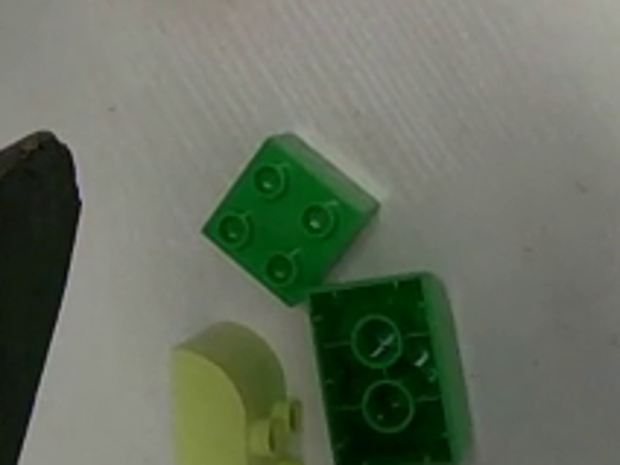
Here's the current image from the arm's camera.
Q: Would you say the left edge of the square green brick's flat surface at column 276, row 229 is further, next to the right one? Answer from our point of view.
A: yes
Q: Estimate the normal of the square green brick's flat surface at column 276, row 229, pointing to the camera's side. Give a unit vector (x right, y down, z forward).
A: (-0.29, 0.11, -0.95)
